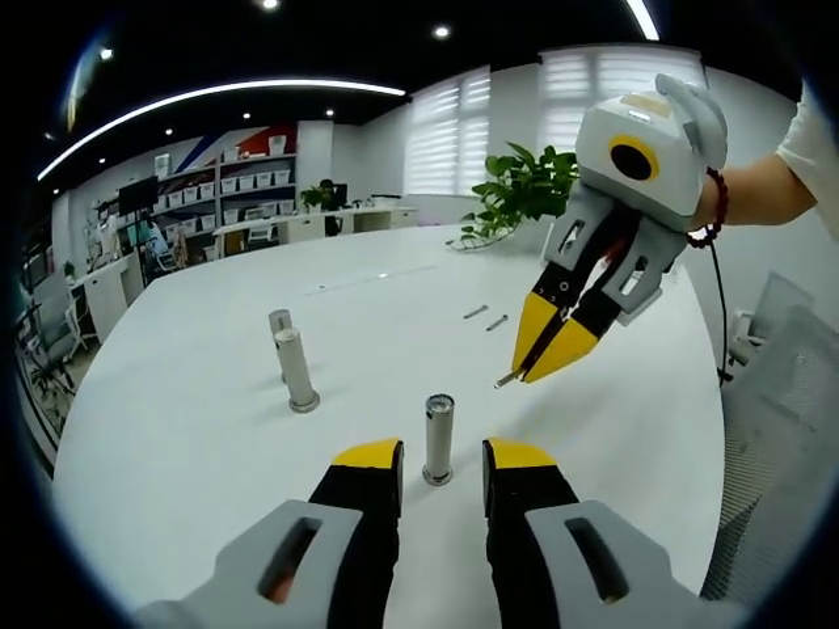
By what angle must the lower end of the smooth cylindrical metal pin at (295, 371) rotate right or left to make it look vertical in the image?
turn it left by 15 deg

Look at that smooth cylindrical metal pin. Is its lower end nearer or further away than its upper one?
further away

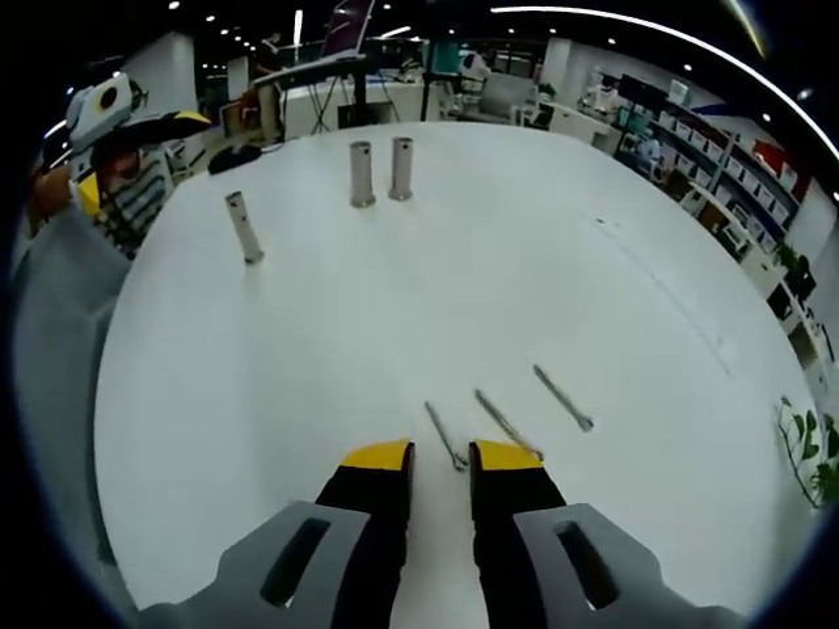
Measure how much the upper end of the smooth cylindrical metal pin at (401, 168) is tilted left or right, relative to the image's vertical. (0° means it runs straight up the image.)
right by 3 deg

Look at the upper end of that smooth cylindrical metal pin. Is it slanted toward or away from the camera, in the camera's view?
toward

